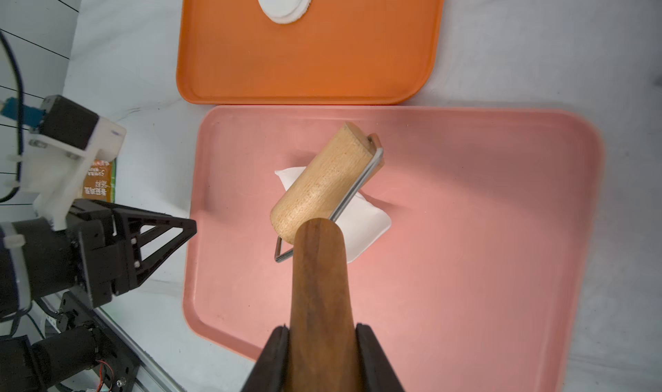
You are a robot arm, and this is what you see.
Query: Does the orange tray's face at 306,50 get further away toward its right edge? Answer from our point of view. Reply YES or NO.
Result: NO
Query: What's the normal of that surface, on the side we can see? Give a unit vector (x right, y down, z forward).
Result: [-0.30, -0.05, -0.95]
